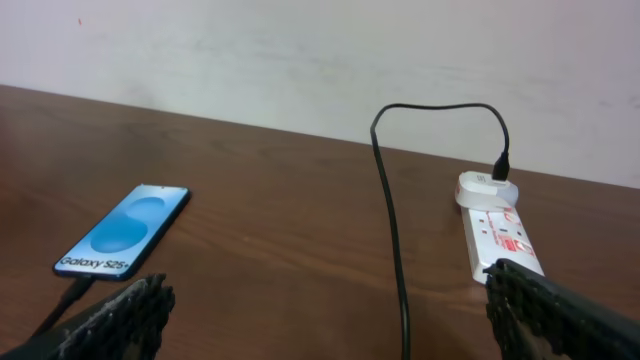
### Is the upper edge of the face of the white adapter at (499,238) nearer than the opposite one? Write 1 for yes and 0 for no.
0

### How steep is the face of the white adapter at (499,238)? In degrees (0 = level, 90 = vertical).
3 degrees.

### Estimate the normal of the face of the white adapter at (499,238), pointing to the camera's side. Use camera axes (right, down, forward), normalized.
[0.02, -0.87, -0.50]

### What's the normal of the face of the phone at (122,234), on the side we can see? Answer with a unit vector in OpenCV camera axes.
[0.04, -0.86, -0.51]

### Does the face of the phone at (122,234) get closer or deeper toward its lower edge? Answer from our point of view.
Closer.

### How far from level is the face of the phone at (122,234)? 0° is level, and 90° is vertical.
1 degree.

